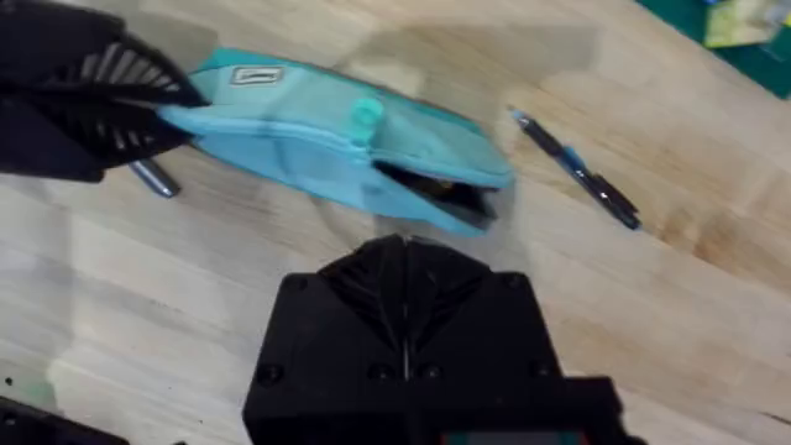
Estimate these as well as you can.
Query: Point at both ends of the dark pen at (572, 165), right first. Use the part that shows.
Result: (640, 226) and (509, 107)
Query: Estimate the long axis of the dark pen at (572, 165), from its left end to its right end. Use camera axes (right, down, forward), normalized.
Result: [0.77, 0.61, 0.19]
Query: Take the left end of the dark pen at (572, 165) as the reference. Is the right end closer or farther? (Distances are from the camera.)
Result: farther
